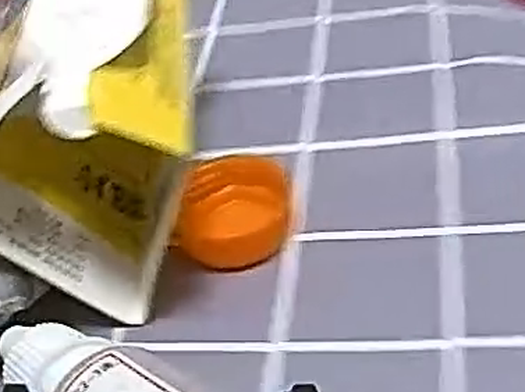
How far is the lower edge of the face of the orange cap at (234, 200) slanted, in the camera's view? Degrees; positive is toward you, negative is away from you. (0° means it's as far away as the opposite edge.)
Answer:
33
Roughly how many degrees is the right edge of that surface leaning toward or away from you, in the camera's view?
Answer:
Toward me by 4 degrees.
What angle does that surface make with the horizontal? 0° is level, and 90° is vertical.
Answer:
16 degrees.
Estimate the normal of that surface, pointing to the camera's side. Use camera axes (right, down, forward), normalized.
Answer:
(-0.03, -0.55, -0.84)
